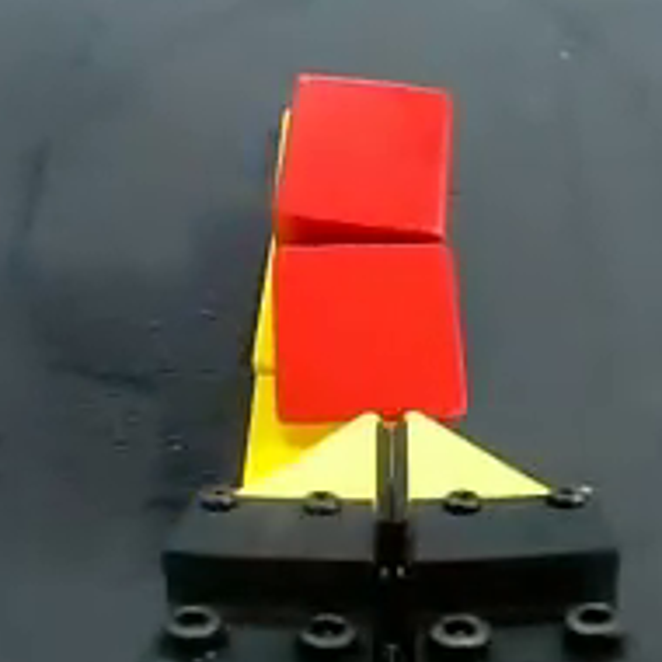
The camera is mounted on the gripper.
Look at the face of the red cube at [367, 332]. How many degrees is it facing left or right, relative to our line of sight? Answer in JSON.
{"direction": "left", "degrees": 3}
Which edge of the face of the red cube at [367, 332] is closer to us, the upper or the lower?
The lower edge
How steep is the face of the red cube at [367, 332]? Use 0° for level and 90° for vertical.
7°
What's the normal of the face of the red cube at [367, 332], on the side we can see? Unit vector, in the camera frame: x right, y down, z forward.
x=-0.09, y=-0.26, z=-0.96
